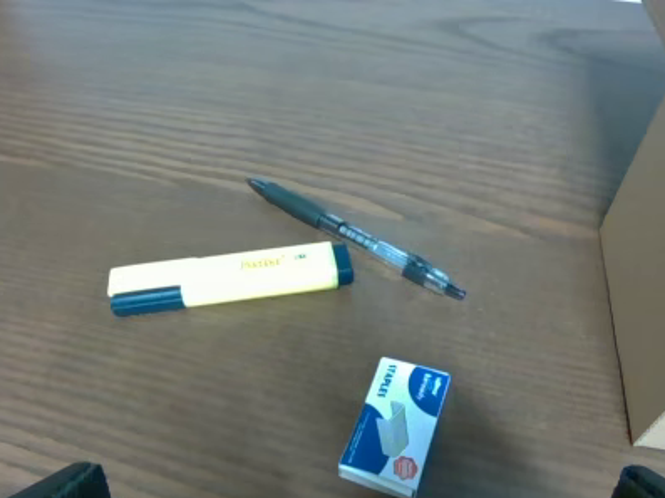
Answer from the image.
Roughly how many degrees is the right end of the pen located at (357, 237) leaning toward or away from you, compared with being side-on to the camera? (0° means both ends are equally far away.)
25 degrees toward
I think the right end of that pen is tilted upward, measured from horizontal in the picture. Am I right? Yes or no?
No
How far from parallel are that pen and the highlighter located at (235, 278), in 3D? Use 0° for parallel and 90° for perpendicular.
48 degrees
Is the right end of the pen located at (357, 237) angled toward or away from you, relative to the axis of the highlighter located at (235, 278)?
Toward
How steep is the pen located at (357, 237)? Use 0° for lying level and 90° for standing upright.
0 degrees
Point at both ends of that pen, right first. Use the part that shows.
(465, 294) and (247, 179)
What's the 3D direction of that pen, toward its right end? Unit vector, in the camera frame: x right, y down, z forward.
[0.79, 0.43, -0.43]
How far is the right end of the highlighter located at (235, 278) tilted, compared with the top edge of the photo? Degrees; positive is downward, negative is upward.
-7
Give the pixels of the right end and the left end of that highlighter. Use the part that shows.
(351, 262) and (108, 294)
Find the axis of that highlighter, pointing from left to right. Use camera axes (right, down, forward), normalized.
[0.98, -0.12, 0.13]
